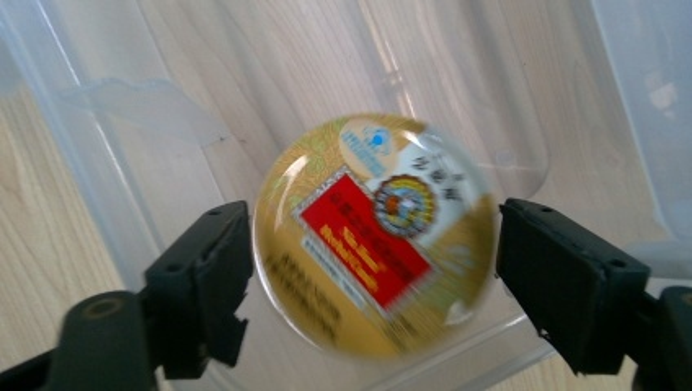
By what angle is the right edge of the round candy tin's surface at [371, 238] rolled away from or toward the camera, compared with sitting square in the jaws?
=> away by 1°
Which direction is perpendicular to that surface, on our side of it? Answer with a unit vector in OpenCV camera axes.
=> (0.03, -0.05, -1.00)
